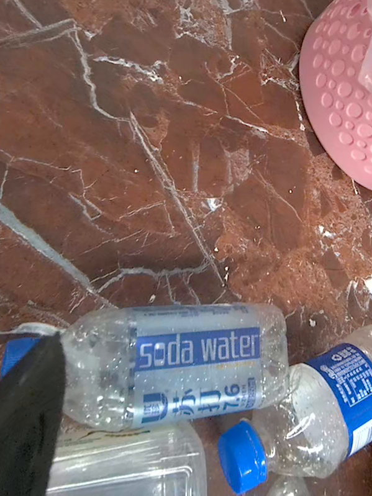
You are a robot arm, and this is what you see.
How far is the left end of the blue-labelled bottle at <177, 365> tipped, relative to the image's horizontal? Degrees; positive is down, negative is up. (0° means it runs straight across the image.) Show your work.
Ends: left <57, 378>; right <287, 352>
Result: 6
